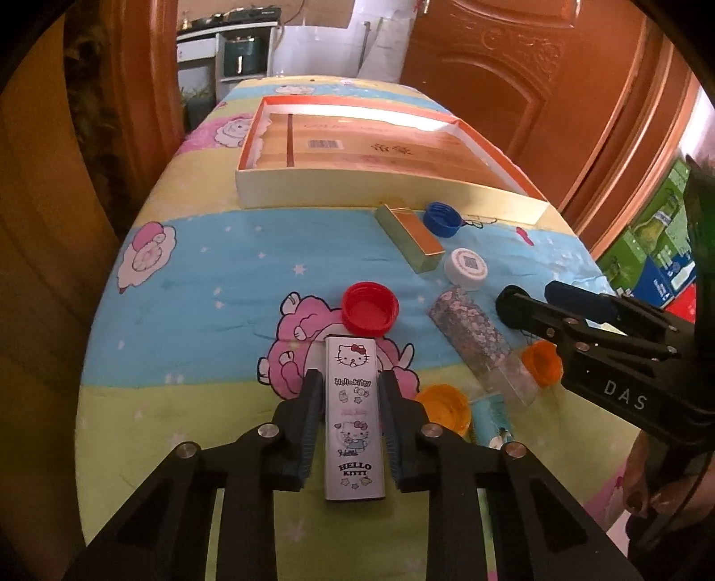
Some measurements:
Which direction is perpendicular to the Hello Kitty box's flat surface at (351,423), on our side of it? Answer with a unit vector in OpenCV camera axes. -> [0.17, -0.58, -0.79]
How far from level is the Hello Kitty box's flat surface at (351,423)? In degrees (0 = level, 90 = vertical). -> 0°
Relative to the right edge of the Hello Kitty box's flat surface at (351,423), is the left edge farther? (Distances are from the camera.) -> No
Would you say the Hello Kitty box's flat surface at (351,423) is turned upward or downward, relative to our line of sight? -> Upward
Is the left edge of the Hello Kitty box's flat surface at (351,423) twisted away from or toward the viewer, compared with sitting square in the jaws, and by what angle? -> Toward the viewer by 8°
